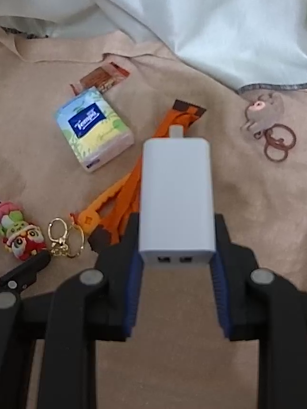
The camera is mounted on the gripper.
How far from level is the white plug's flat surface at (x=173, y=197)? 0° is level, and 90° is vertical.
7°
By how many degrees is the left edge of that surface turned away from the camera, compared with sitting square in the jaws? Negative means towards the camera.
2
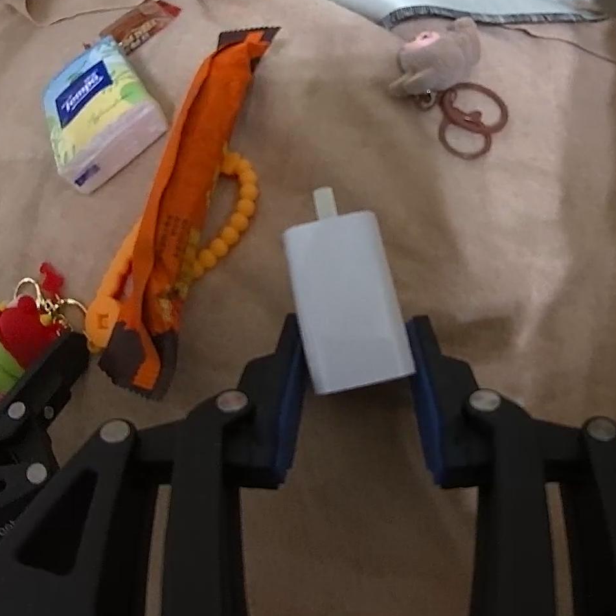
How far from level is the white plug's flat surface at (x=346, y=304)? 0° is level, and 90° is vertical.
4°
